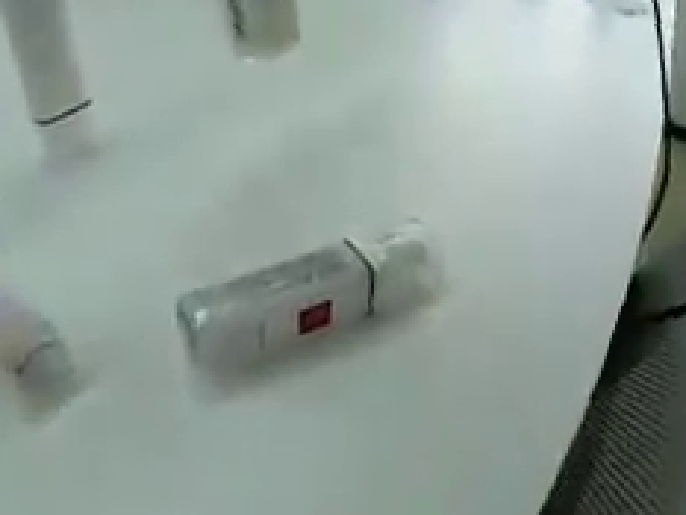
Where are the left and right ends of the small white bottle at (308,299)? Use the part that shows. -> (185,340) and (430,256)
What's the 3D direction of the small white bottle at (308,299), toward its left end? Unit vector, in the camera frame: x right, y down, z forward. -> x=-0.86, y=0.28, z=-0.43
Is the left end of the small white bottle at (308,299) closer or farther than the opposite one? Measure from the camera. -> Closer
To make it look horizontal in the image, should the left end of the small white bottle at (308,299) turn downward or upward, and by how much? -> Turn it 19° up
